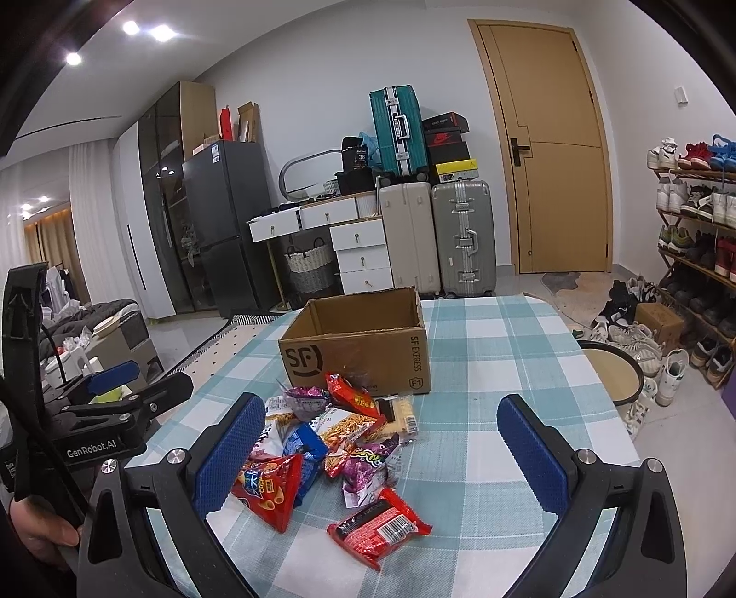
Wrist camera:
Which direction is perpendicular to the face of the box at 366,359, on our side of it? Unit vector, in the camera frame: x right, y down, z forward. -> [-0.15, 0.35, -0.92]
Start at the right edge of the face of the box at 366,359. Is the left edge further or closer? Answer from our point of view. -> further
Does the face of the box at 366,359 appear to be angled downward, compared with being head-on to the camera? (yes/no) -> yes
